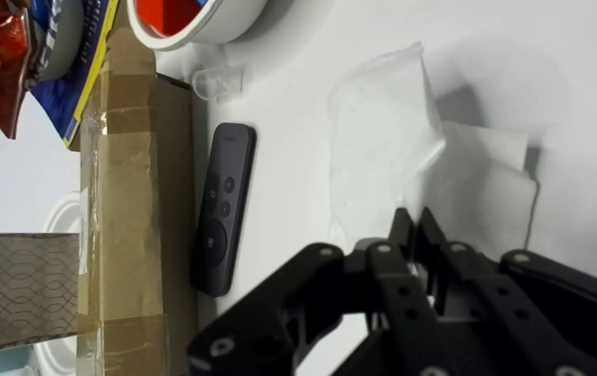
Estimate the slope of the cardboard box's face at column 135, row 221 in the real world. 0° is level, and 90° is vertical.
45°
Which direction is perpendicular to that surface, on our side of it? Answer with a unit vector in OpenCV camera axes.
(0.04, -0.18, -0.98)
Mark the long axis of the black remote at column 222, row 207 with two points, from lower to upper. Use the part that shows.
column 208, row 296 and column 236, row 123
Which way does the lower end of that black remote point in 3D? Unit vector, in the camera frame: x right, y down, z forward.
(-0.16, 0.99, 0.02)
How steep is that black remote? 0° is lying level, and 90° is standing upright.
0°
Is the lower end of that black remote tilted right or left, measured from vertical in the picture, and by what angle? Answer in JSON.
{"direction": "left", "degrees": 9}
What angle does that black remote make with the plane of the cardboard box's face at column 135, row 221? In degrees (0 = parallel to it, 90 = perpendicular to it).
12°
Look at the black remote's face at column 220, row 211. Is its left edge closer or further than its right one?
further
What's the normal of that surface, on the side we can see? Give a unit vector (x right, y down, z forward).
(-0.66, -0.09, -0.75)
